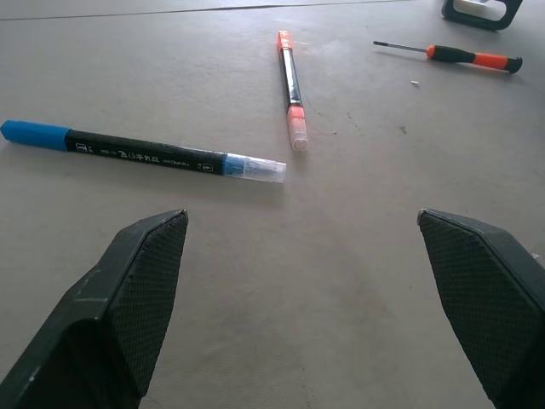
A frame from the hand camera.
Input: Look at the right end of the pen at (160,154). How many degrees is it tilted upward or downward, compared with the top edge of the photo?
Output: down by 9 degrees
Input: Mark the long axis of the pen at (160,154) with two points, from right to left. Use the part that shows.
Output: (285,174) and (0,128)
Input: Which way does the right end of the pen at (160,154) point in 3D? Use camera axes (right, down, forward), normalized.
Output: x=0.99, y=0.16, z=0.03
